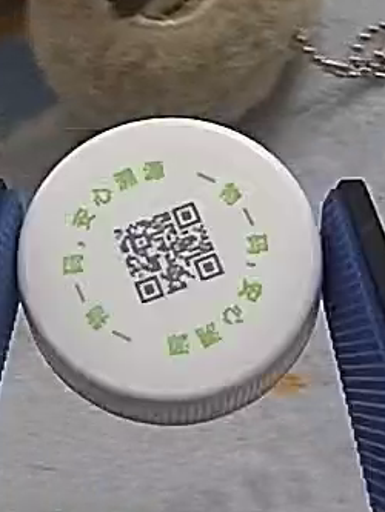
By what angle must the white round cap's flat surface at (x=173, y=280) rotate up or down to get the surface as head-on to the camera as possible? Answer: Turn it down by 20 degrees
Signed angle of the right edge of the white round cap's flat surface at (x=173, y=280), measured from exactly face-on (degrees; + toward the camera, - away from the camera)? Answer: 2
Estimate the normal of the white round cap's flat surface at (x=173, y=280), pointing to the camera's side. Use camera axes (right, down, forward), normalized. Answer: [-0.02, -0.37, -0.93]
